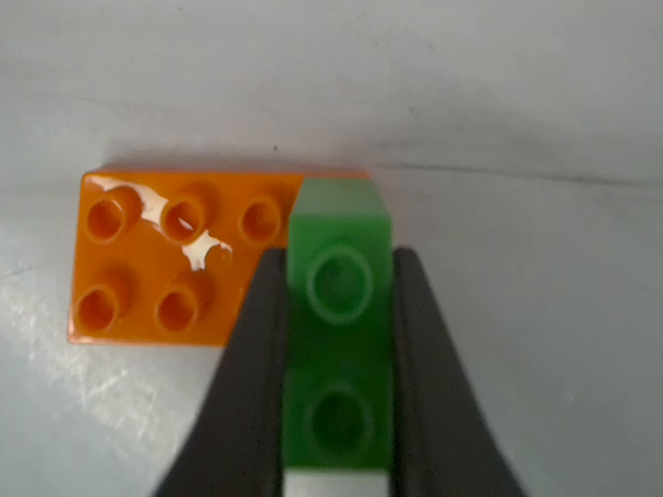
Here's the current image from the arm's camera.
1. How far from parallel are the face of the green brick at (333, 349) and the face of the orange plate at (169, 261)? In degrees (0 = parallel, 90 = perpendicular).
9°.
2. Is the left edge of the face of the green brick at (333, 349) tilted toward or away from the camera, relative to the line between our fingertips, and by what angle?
Away from the camera by 3°.
